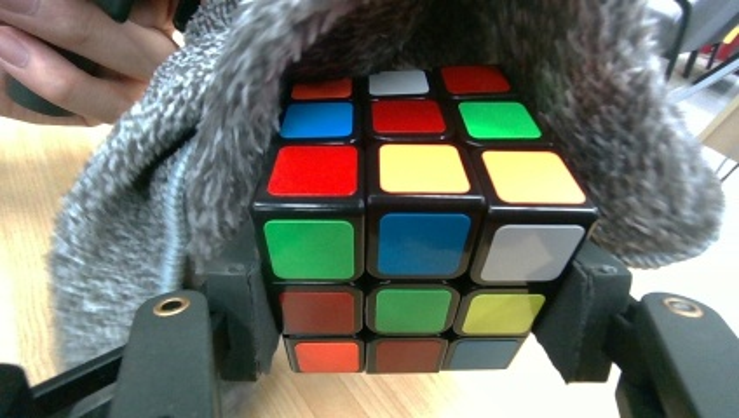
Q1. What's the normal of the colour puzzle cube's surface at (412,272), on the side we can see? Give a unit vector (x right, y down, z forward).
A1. [0.01, 0.62, -0.78]

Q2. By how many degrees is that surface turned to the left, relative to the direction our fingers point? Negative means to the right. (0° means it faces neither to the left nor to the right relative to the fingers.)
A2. -1

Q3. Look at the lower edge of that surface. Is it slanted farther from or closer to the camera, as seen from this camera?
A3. farther from the camera

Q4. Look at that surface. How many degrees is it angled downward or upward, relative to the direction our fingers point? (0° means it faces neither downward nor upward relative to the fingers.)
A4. 21° downward

